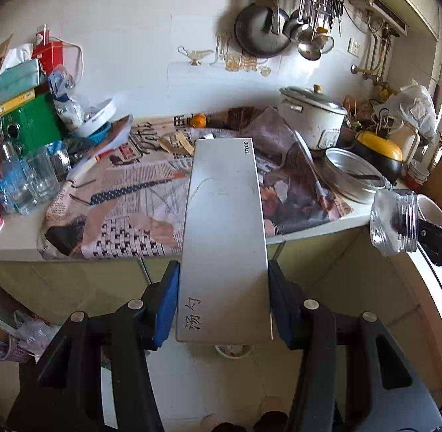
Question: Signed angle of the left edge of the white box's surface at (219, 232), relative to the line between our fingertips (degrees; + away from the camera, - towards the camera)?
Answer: -3

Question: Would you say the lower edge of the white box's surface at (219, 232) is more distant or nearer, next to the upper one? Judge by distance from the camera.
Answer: nearer

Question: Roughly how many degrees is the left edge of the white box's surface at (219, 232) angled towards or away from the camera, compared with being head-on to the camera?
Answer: 3 degrees towards

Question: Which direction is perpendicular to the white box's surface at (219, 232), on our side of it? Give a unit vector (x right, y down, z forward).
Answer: (0.05, -0.50, -0.86)

